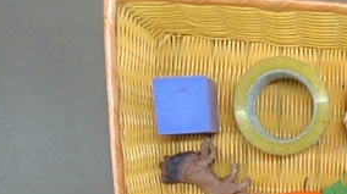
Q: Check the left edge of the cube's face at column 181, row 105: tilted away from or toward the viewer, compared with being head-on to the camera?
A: away from the viewer
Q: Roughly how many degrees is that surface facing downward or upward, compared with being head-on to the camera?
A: upward by 8 degrees
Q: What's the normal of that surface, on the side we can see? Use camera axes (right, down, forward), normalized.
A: (-0.23, -0.15, -0.96)
